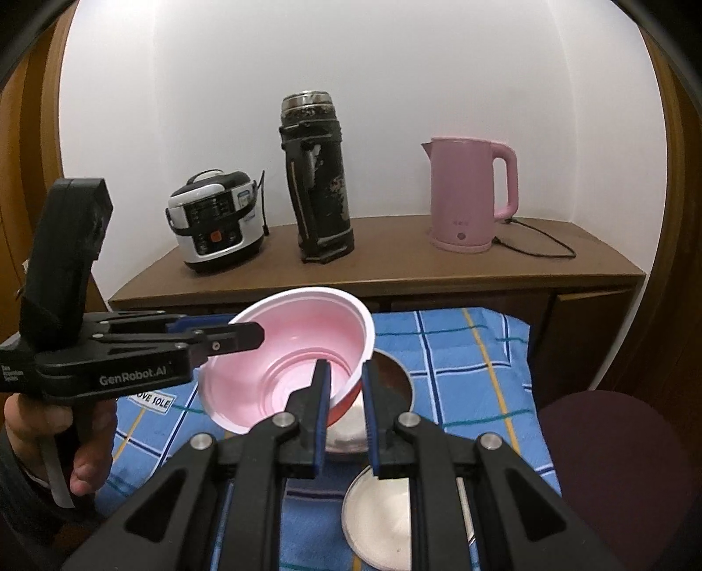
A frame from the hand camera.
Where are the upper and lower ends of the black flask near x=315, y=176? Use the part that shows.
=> x=305, y=91 and x=327, y=262
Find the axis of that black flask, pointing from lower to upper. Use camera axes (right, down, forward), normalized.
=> [-0.09, -0.89, -0.45]
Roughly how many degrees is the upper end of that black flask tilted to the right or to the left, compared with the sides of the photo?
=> 7 degrees to the left.
